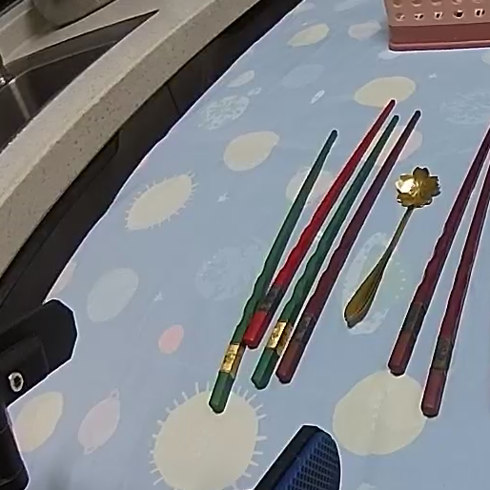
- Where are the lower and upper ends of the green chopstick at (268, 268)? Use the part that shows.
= (213, 411) and (336, 130)
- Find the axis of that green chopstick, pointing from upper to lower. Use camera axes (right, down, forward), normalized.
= [-0.37, 0.70, -0.61]
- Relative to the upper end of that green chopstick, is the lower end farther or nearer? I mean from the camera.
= nearer
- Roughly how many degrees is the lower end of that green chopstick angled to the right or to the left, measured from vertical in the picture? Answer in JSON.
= {"direction": "left", "degrees": 24}
